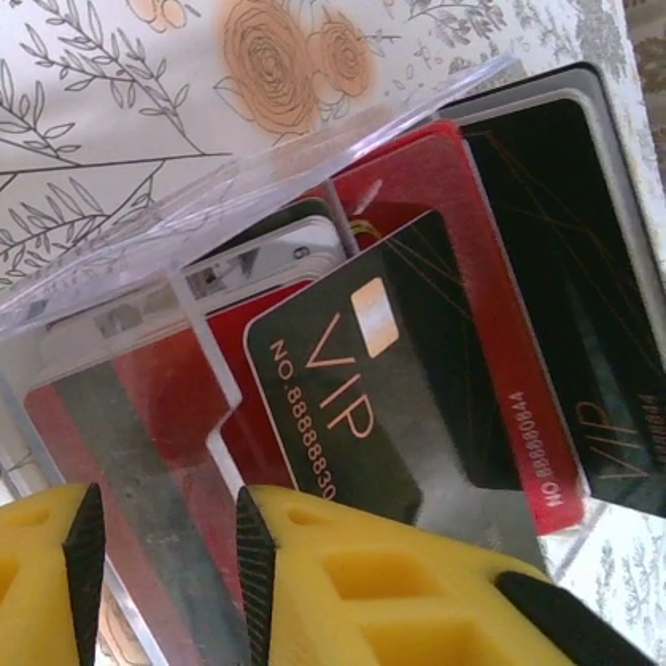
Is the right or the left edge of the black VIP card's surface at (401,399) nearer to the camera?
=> left
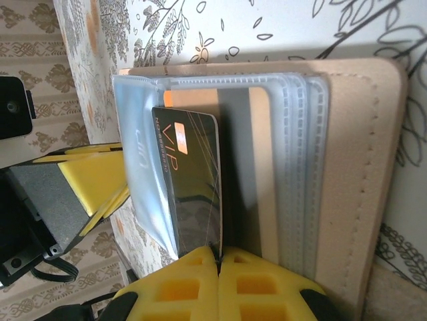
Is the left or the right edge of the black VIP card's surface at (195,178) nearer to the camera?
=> right
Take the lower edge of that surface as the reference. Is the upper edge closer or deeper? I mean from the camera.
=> closer
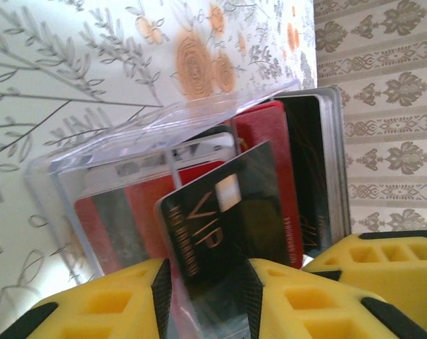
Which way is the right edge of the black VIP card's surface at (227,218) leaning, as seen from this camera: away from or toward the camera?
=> away
